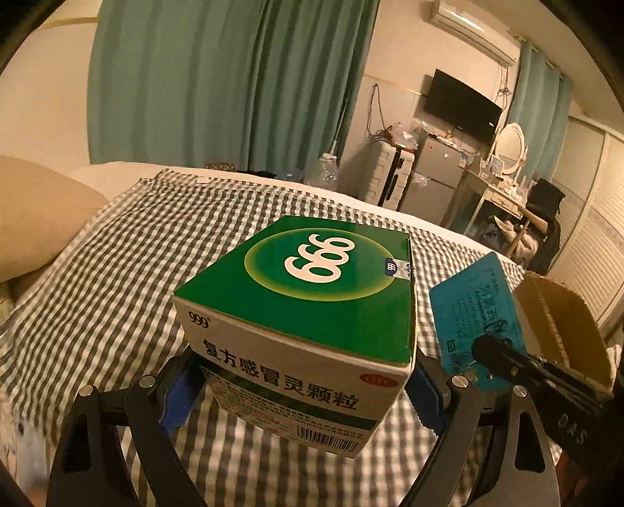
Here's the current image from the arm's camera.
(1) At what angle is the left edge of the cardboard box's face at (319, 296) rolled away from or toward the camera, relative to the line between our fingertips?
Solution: Toward by 1 degree.
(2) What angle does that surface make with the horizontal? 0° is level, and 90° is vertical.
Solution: 16 degrees.
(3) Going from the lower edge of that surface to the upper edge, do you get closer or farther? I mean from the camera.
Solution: Farther.
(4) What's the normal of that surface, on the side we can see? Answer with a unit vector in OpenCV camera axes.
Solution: [0.06, -0.89, -0.45]
